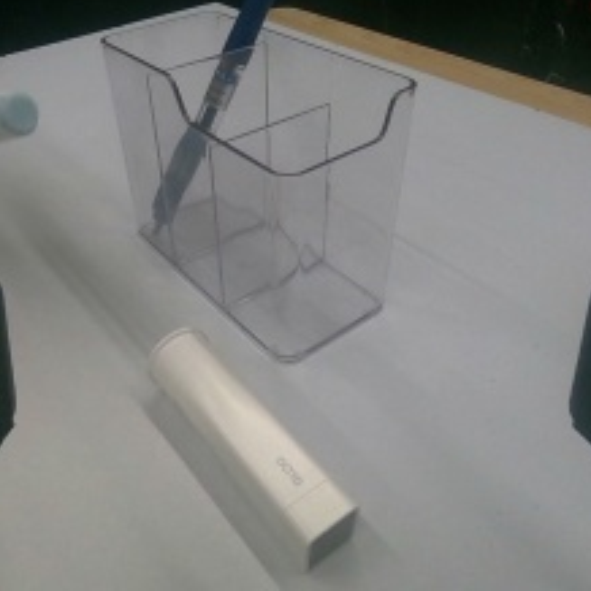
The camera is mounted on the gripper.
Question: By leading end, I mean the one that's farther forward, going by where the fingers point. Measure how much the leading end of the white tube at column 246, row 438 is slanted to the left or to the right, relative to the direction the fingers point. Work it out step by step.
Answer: Ends: upper column 164, row 341; lower column 337, row 545
Axis, lower to upper (right, down, forward): x=-0.64, y=-0.55, z=0.53
Fingers: x=-0.12, y=-0.36, z=0.93
Result: 37 deg to the left

